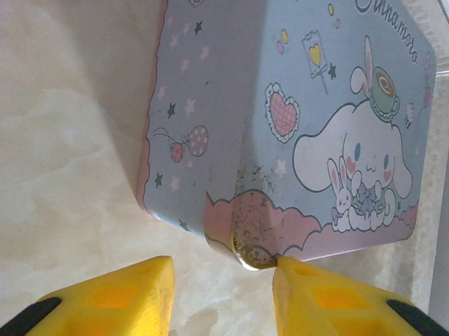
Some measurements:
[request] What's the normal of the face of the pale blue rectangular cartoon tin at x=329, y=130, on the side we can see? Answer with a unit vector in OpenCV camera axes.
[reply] x=0.63, y=0.06, z=-0.77
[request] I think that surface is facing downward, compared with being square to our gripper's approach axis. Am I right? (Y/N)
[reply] N
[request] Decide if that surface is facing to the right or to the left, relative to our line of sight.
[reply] Right
